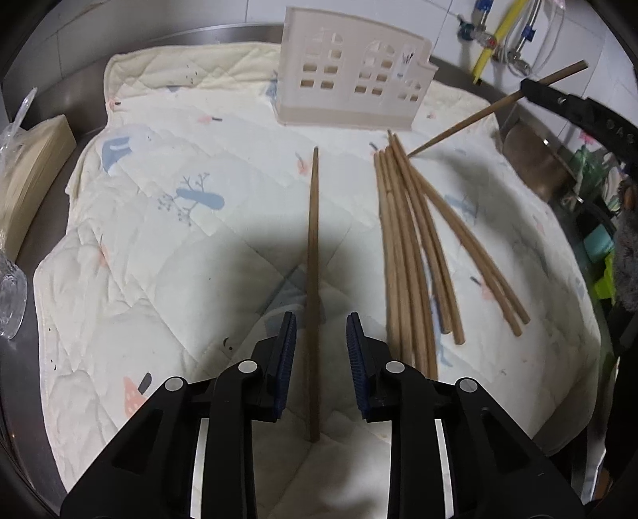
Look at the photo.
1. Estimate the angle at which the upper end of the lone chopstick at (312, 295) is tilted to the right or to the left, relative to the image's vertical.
to the right by 1°
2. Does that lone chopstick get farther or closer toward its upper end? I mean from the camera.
farther
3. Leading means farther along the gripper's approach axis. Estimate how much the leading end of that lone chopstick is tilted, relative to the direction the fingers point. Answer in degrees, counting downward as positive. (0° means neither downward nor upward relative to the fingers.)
-43
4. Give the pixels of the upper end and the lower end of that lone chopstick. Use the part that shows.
(315, 147) and (312, 442)
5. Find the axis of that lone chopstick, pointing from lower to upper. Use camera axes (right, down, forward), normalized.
(0.00, -0.85, 0.52)
